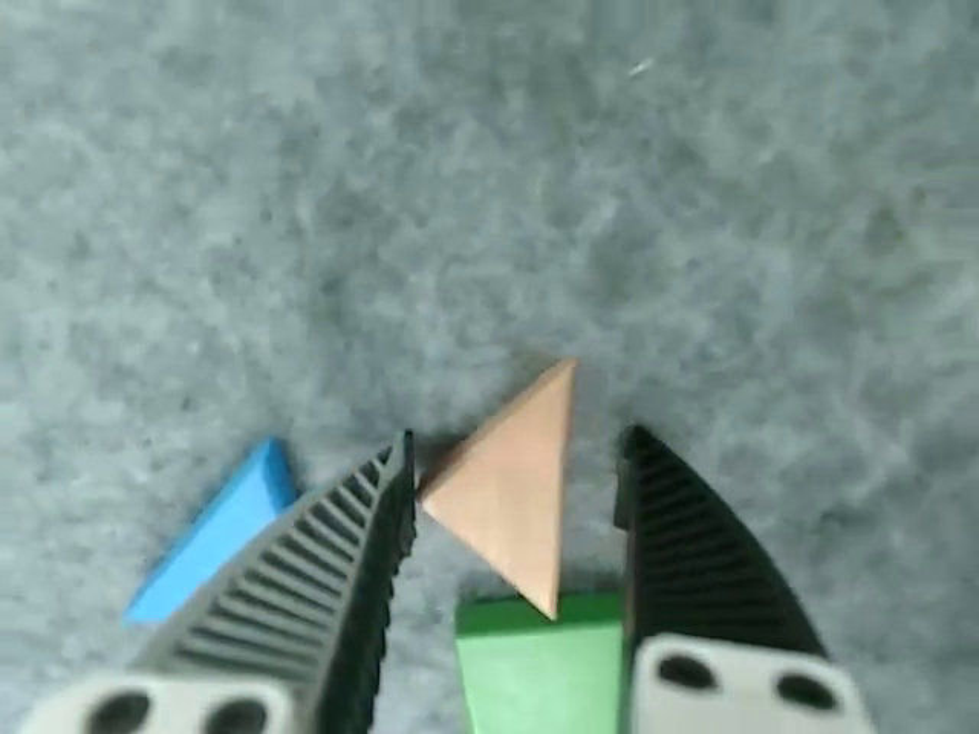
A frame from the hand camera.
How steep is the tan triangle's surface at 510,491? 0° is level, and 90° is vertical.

3°

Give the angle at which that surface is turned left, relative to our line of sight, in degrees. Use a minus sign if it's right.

-3

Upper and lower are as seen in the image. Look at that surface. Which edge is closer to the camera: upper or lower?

the upper edge

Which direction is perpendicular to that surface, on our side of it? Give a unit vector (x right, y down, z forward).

(0.02, 0.37, -0.93)

